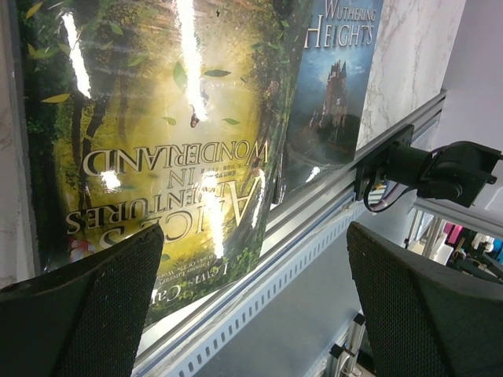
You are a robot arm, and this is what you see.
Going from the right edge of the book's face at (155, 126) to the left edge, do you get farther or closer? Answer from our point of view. closer
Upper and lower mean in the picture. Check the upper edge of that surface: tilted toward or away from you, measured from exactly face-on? toward me
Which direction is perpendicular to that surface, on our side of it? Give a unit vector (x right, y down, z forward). x=0.72, y=0.35, z=-0.59
